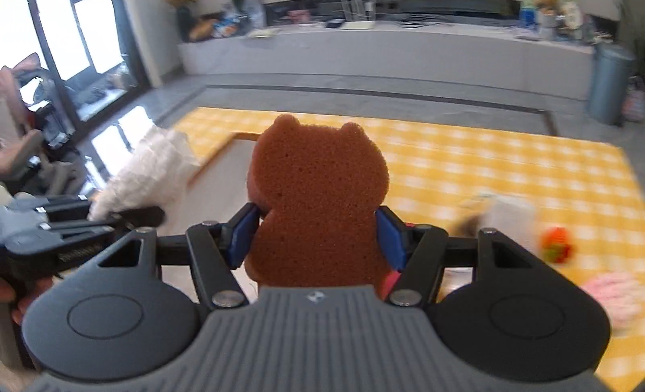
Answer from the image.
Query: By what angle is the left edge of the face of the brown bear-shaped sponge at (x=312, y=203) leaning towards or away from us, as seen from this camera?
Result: 4° towards us
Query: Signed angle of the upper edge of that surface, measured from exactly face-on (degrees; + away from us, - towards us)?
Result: 6
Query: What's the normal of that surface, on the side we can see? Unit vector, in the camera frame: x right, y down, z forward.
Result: [0.11, -0.14, -0.98]
